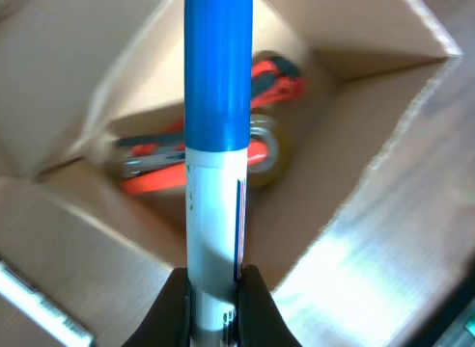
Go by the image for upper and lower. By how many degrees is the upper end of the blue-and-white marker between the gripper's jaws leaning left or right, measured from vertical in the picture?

1° right

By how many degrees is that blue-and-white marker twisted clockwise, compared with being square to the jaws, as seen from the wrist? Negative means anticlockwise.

0

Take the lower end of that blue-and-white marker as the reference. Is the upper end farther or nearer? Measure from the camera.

Nearer

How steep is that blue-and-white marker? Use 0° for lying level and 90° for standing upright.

5°

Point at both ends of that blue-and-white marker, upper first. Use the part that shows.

220,0 and 211,345

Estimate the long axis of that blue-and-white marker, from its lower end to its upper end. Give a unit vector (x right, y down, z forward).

(0.04, -0.97, -0.22)

